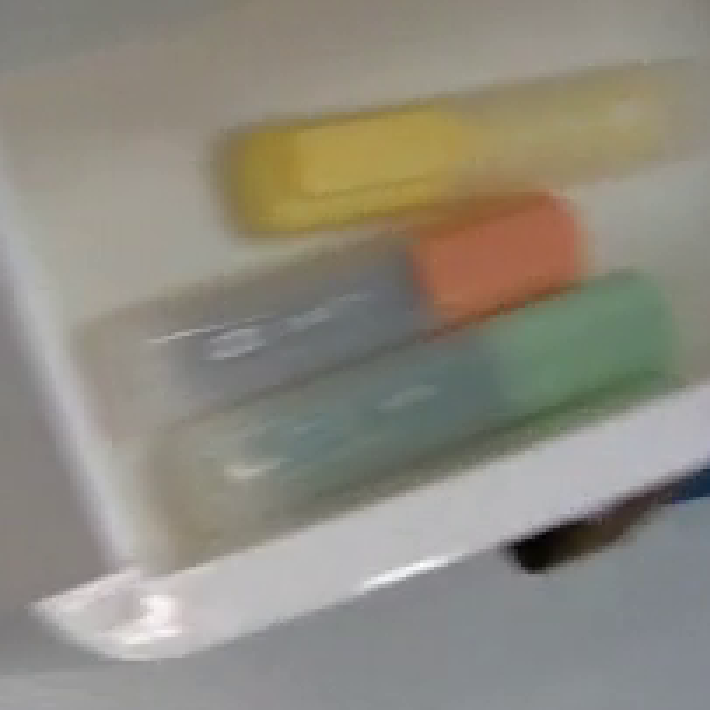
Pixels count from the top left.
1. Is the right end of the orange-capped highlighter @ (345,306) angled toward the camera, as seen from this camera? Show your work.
Ends: right (583,231); left (138,372)
Axis, left to right (right, down, forward): (0.78, -0.24, 0.58)
Result: nope
